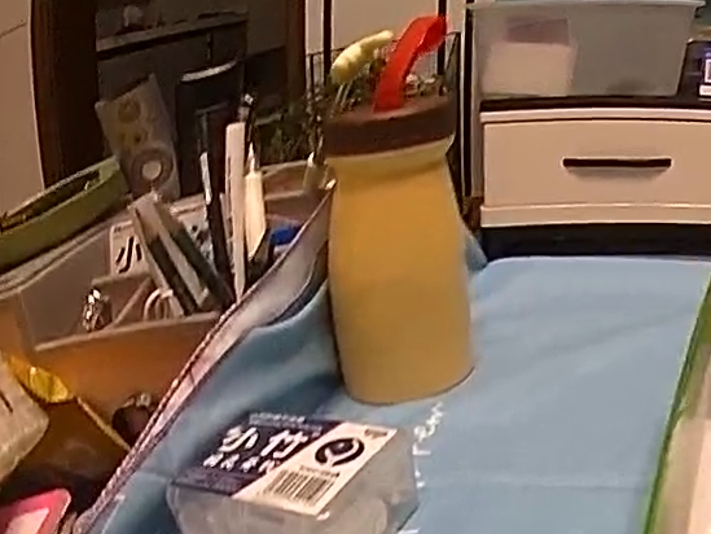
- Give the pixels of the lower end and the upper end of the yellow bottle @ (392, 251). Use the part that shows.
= (401, 402) and (393, 101)
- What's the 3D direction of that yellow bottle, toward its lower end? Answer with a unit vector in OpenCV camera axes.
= x=0.10, y=0.97, z=0.23
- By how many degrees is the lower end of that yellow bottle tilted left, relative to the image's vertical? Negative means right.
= -2
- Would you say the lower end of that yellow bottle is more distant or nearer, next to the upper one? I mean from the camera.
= More distant
